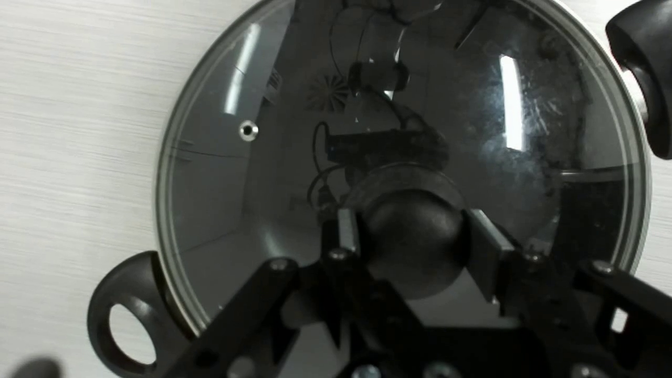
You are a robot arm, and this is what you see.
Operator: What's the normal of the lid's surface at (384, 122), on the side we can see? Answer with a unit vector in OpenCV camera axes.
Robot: [-0.03, 0.18, -0.98]
